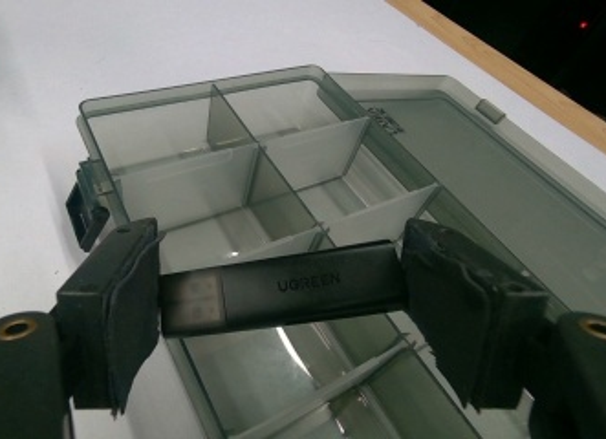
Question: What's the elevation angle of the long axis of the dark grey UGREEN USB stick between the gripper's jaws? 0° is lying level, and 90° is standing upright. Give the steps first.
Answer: Ends: left (x=160, y=313); right (x=402, y=271)
Axis, right to left (right, down, forward): [-0.97, 0.17, -0.16]
Up: [0.25, -0.62, -0.74]
Result: 13 deg

